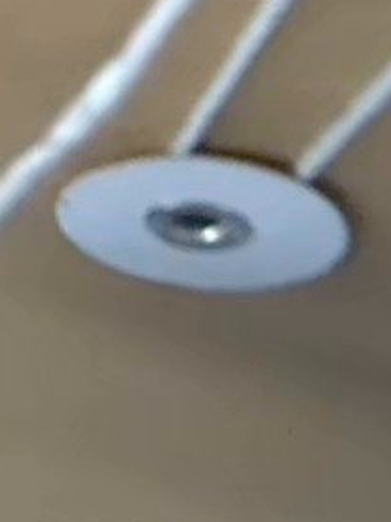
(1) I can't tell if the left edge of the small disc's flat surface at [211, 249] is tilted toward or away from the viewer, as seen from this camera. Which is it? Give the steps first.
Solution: Normal (right, down, forward): x=-0.09, y=0.89, z=-0.45
Result: away from the viewer
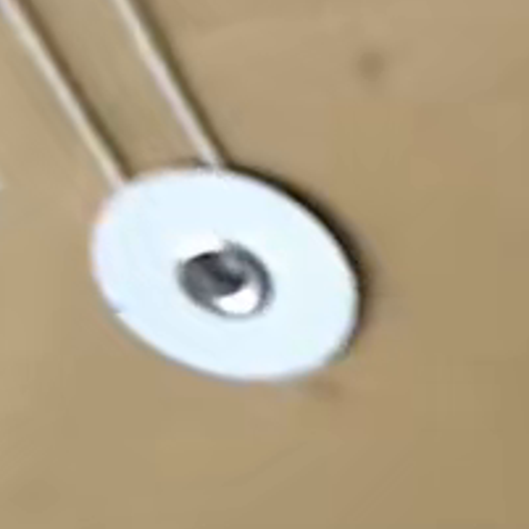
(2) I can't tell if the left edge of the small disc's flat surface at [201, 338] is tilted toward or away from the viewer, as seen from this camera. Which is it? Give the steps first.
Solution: Normal (right, down, forward): x=-0.33, y=0.65, z=-0.68
Result: away from the viewer
